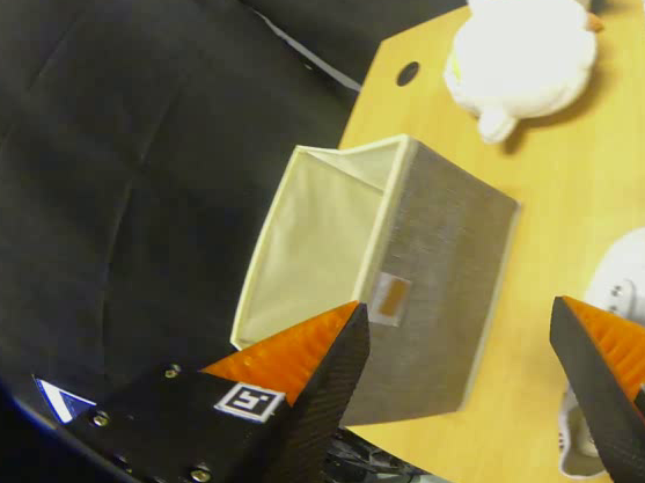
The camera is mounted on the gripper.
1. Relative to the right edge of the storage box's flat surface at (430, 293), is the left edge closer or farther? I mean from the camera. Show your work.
Normal (right, down, forward): x=0.53, y=0.17, z=-0.83
Result: Closer.
